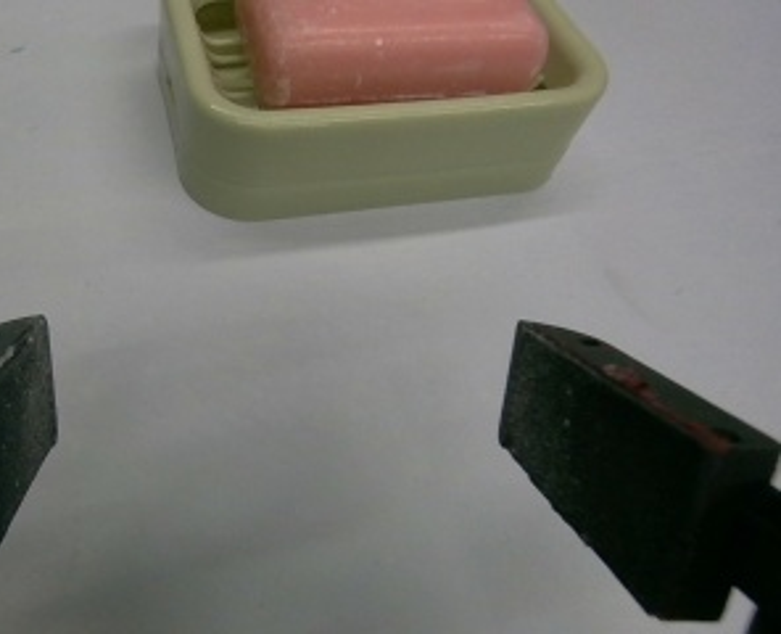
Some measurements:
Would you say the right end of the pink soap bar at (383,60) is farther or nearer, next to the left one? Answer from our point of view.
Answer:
Farther
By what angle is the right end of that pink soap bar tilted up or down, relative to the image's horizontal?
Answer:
2 degrees up
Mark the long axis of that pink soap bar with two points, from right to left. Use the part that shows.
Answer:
(546,55) and (239,66)
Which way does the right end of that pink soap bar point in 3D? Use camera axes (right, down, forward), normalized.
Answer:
x=0.92, y=-0.09, z=0.39
